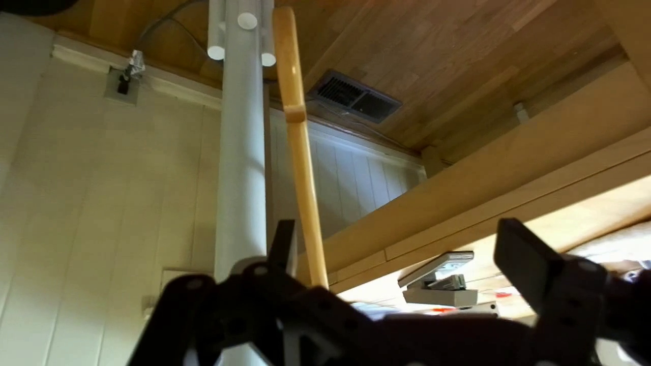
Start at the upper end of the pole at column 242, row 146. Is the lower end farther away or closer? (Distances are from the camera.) Closer.
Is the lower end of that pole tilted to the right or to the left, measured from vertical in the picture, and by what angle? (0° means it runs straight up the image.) Left by 1°.
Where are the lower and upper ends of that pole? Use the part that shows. column 240, row 280 and column 243, row 1
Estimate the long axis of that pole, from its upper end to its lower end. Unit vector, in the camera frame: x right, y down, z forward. (0.10, 0.88, -0.47)
